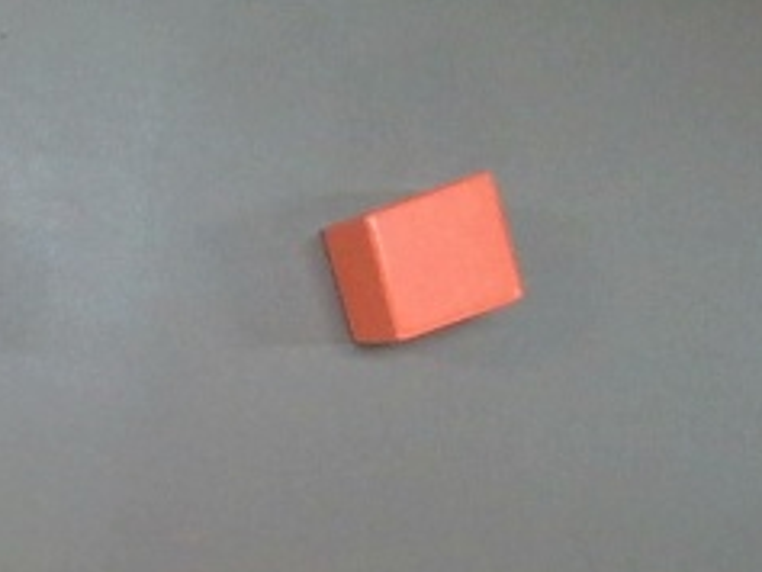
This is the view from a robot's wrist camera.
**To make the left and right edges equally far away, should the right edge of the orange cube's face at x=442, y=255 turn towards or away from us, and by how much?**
turn it 21 degrees towards us

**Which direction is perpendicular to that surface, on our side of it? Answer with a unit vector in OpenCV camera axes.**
[0.32, -0.04, -0.95]

